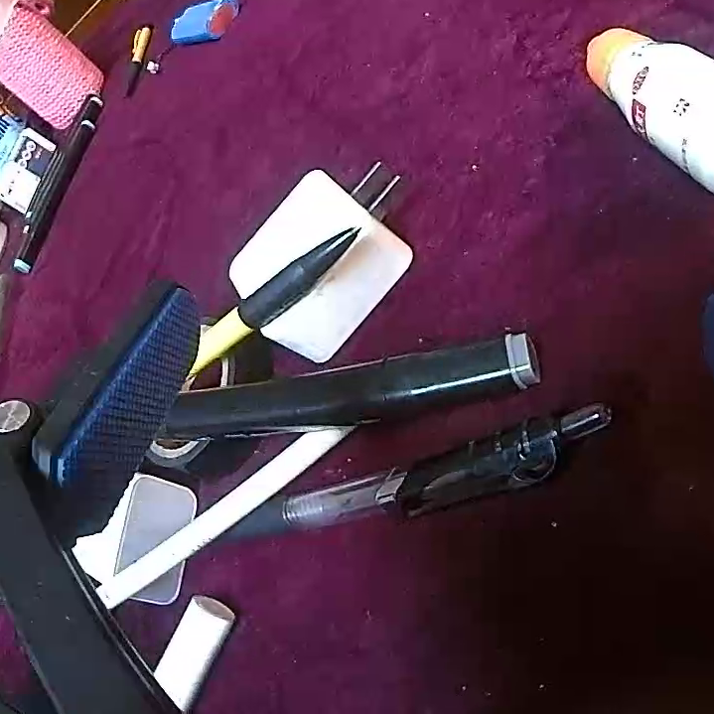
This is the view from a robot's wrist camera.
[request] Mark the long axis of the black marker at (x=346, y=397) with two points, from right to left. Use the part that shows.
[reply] (x=537, y=355) and (x=153, y=420)
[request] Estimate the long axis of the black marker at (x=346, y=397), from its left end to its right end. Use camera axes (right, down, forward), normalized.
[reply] (0.88, -0.20, -0.44)
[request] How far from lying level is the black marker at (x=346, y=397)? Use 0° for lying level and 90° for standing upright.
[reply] 10°
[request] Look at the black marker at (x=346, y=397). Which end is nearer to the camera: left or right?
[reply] right
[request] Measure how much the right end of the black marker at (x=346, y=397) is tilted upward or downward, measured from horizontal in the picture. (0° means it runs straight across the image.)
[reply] up by 10°
